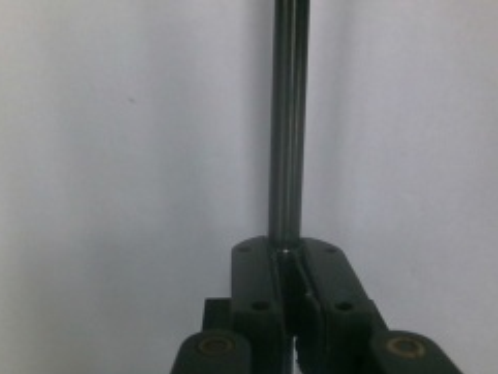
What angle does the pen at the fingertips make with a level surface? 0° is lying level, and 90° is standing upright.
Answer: 5 degrees
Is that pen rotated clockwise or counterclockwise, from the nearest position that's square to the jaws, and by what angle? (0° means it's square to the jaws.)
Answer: Clockwise by 1 degree
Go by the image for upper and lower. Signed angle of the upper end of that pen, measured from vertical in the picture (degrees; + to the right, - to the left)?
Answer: 2
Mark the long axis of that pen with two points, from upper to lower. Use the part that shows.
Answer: 292,0 and 283,245
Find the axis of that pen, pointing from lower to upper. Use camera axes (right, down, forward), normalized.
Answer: [0.02, -1.00, -0.05]
